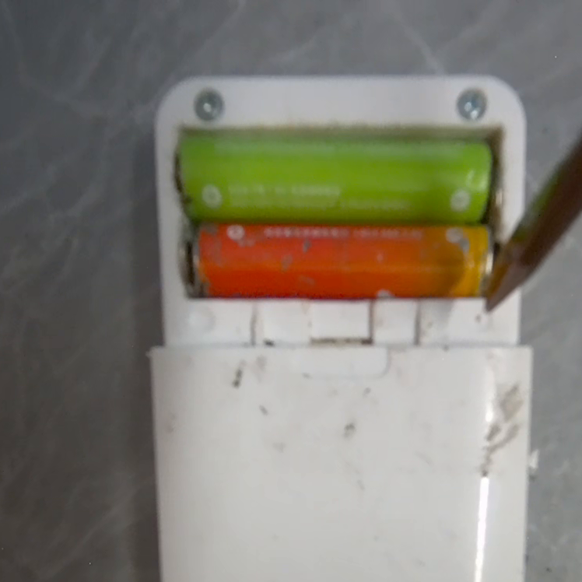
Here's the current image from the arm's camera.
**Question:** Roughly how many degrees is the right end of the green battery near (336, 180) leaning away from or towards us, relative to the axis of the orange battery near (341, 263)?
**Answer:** 0°

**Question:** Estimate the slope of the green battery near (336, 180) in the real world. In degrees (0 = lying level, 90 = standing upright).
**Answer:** 5°

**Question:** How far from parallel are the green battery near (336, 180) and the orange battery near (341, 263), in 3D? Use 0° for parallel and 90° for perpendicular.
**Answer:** 3°

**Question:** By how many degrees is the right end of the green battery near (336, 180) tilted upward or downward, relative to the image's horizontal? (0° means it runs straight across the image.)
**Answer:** down by 3°

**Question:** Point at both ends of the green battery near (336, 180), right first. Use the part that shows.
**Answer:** (491, 187) and (178, 173)

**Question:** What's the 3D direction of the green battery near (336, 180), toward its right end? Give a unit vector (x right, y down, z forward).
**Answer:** (1.00, 0.02, -0.10)

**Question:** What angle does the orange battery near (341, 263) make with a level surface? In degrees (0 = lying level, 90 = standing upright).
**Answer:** 4°

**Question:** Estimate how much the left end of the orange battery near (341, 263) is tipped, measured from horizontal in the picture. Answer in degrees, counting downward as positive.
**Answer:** 1

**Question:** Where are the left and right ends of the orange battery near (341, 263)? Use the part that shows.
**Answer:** (192, 266) and (489, 260)

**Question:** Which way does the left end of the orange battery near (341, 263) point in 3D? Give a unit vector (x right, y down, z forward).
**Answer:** (-0.99, 0.03, 0.10)

